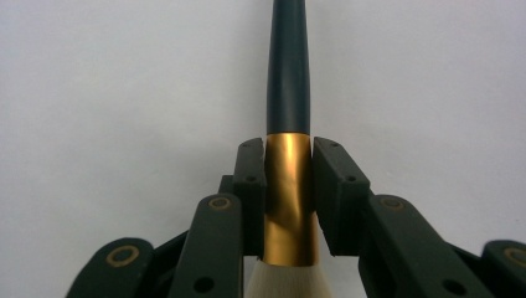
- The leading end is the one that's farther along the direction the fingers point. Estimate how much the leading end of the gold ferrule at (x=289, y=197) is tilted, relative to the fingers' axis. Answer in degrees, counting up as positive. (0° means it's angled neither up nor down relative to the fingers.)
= 59
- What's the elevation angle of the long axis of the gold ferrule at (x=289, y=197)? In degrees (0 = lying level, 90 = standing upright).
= 9°
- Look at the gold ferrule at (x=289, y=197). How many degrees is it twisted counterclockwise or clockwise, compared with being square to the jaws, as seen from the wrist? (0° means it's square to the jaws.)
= 0°
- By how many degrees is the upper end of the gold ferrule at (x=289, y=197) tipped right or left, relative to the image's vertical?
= 1° left
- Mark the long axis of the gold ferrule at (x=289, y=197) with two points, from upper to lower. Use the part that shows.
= (x=288, y=133) and (x=290, y=265)
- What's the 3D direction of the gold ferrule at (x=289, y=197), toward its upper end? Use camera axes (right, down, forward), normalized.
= x=0.01, y=-0.97, z=0.23
